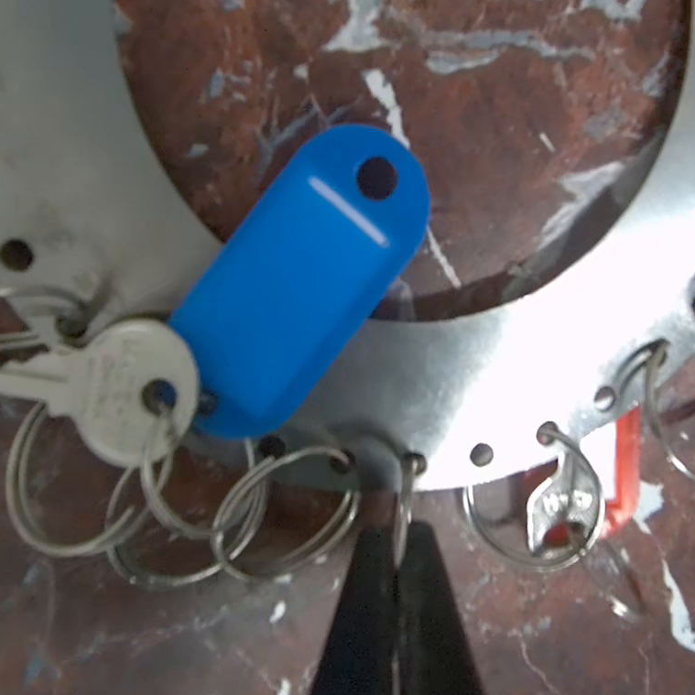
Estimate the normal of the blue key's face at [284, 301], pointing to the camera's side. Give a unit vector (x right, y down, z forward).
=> x=0.00, y=0.31, z=-0.95
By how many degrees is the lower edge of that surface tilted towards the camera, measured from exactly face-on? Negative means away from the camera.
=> -14
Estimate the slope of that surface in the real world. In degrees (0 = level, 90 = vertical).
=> 7°
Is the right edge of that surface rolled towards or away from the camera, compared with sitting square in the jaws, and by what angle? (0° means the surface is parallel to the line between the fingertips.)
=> 4° away
